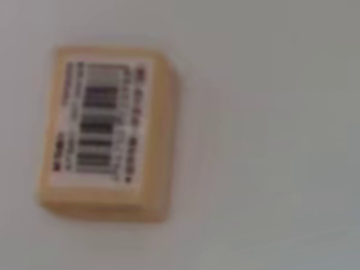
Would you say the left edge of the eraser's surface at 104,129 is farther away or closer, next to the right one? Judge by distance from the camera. Farther away
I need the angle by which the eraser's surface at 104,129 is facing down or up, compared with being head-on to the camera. 28 deg up
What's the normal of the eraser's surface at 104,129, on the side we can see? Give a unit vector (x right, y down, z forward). x=-0.29, y=-0.44, z=-0.85
